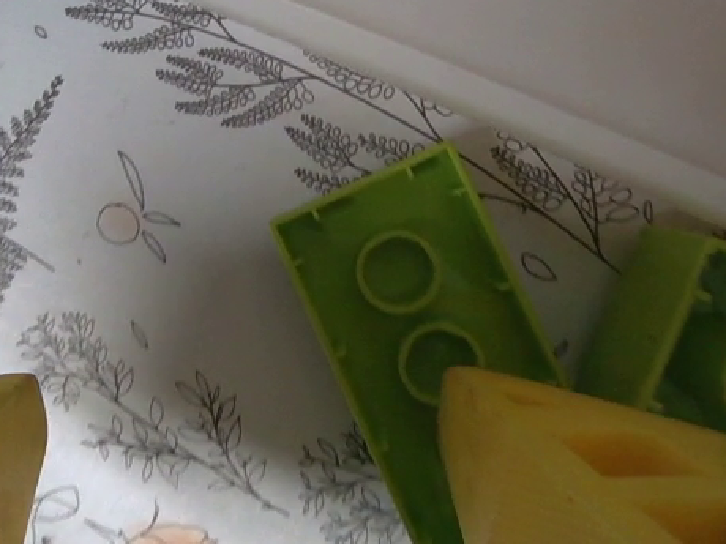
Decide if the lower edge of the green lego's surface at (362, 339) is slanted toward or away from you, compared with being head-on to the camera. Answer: away
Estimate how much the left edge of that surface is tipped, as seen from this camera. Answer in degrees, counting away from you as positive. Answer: -6
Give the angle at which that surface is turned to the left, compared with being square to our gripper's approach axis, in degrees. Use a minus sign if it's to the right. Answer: 6
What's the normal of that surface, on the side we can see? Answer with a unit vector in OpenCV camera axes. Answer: [0.11, 0.11, -0.99]
